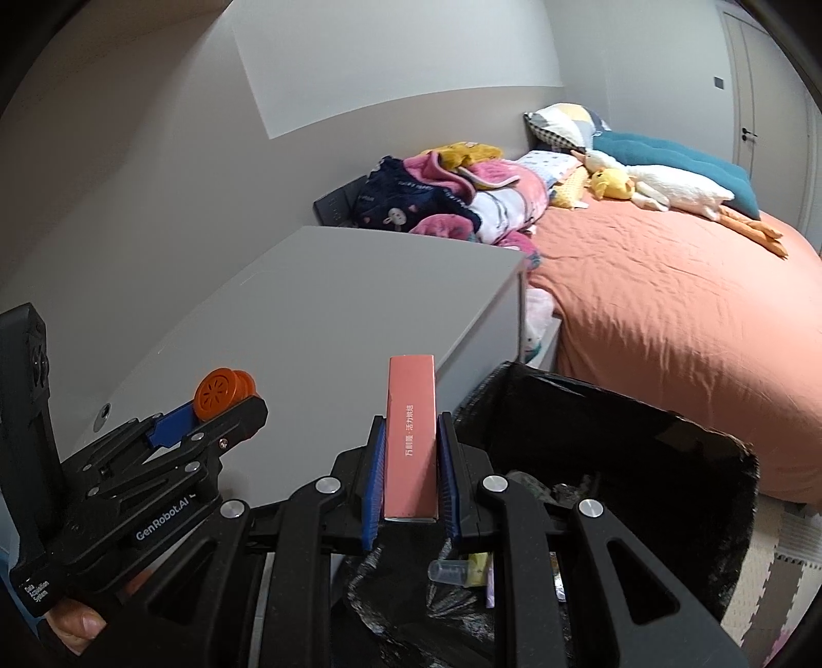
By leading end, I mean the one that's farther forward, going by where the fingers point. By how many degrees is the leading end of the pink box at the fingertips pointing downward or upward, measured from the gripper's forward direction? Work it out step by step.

Ends: upper <415, 355>; lower <409, 521>
Axis, lower to upper (right, down, forward): (0.03, -0.78, 0.62)
Fingers: (0.00, -0.22, 0.98)
Result: 39° upward

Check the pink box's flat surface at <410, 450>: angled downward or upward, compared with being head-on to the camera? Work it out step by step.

Normal (right, down, forward): (-0.02, -0.62, -0.79)
Result: upward

